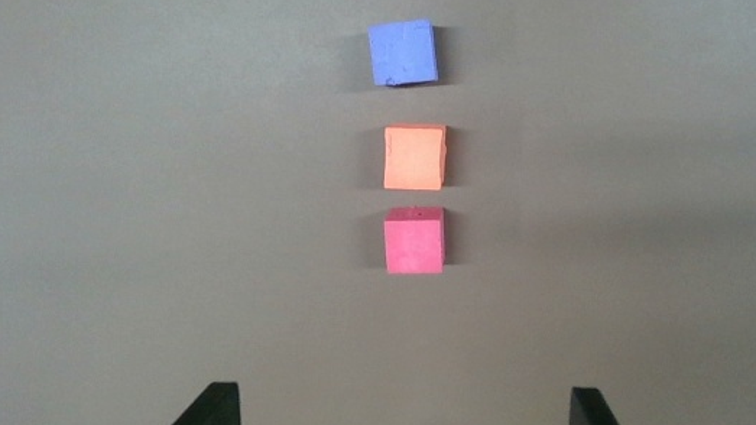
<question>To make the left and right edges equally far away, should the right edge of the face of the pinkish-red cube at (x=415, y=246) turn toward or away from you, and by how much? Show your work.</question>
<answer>Normal (right, down, forward): [-0.17, 0.22, -0.96]
Result: turn it away from me by 6°</answer>
